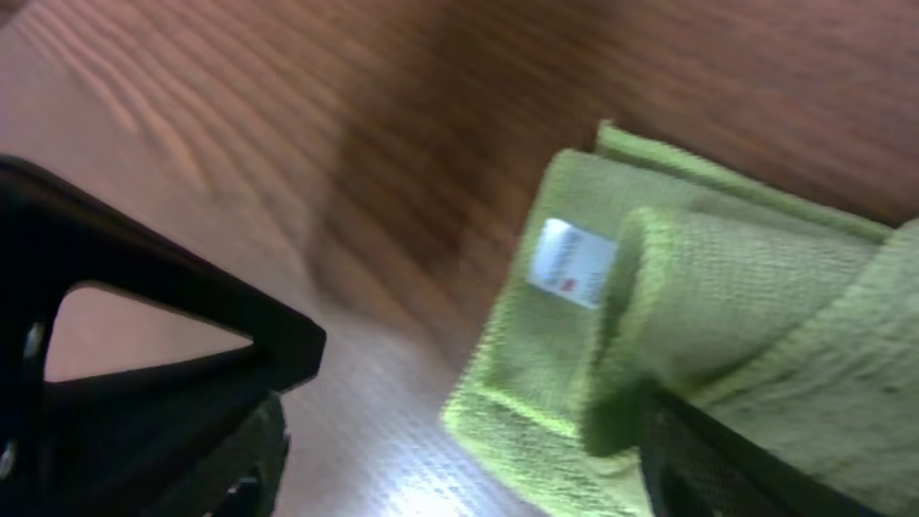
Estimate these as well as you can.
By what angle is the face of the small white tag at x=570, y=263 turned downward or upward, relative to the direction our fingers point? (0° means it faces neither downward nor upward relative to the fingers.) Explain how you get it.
Normal (right, down, forward): [-0.30, -0.01, -0.95]
Fingers: [0.00, -0.42, 0.91]
Result: up by 25 degrees
